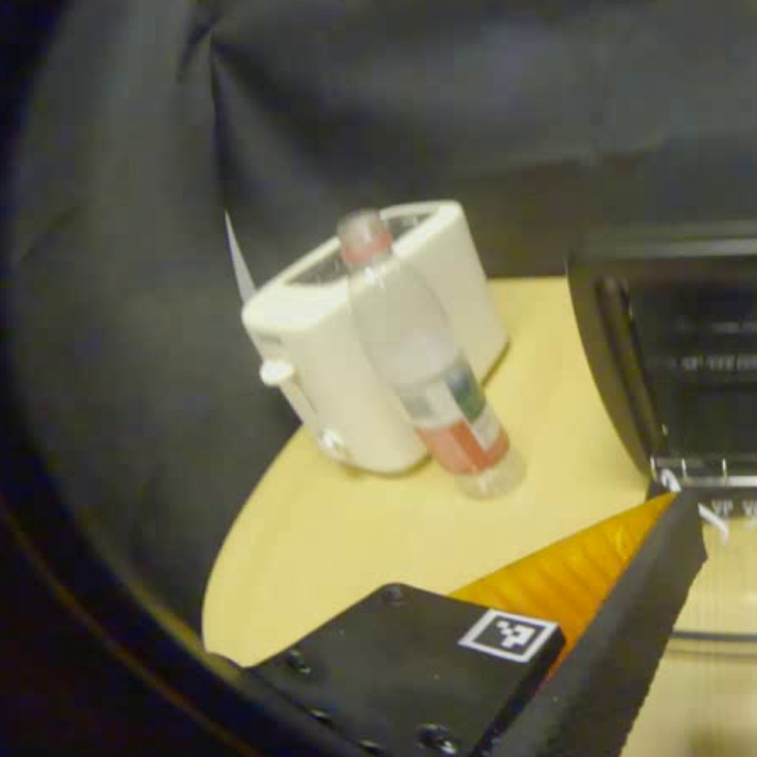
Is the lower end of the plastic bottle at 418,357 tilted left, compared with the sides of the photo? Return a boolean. false
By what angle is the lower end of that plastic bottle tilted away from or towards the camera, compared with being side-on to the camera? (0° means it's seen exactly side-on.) away from the camera by 24°
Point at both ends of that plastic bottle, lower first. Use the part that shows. 507,491 and 353,212
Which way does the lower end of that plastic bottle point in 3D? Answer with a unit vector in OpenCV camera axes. (0.46, 0.81, 0.37)
